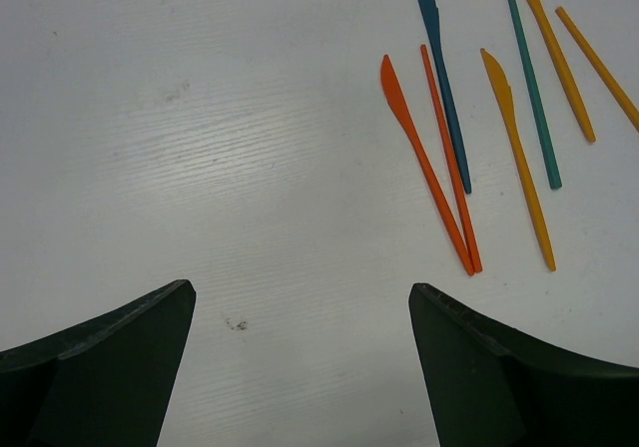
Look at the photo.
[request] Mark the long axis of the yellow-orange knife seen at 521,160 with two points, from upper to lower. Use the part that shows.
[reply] 489,45 and 551,271
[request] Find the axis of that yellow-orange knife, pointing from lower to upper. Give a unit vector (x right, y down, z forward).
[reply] x=-0.26, y=-0.96, z=0.07
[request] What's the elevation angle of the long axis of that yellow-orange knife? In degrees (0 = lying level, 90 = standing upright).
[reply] 1°
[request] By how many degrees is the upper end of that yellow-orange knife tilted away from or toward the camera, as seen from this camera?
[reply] away from the camera by 5°
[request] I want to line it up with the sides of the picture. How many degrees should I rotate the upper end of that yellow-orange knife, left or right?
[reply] turn it right by 16°
